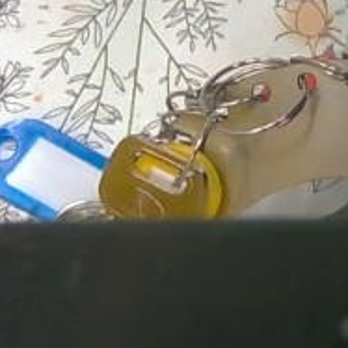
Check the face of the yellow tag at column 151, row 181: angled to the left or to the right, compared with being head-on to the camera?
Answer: to the left
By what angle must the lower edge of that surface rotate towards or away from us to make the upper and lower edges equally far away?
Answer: turn it 8° towards us
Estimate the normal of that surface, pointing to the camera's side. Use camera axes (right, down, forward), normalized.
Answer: x=-0.55, y=0.10, z=-0.83
